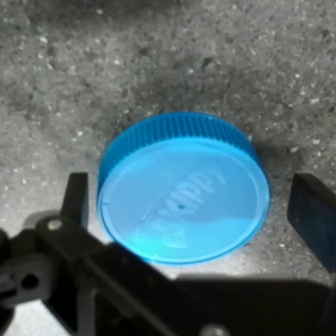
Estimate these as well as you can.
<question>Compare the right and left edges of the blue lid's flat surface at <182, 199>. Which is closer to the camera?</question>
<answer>left</answer>
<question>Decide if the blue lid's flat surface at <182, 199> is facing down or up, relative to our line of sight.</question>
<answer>down</answer>
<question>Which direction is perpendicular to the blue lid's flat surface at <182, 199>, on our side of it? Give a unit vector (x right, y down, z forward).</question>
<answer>[0.09, 0.59, -0.80]</answer>
